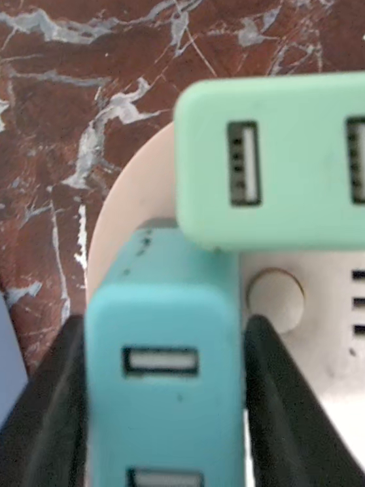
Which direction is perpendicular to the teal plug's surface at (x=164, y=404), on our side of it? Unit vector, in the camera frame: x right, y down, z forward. [-0.04, 0.29, -0.95]
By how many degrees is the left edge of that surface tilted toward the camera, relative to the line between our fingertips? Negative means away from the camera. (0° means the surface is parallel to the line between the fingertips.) -5
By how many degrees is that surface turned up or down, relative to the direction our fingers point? 27° up.
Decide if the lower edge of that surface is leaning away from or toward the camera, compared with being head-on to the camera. Away from the camera.
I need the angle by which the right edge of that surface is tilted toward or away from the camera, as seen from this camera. 6° toward the camera.
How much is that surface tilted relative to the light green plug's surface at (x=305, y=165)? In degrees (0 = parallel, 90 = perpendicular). 5°.
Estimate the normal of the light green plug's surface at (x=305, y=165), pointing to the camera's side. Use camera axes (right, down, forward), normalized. [-0.10, 0.22, -0.97]
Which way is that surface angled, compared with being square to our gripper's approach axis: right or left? Left.
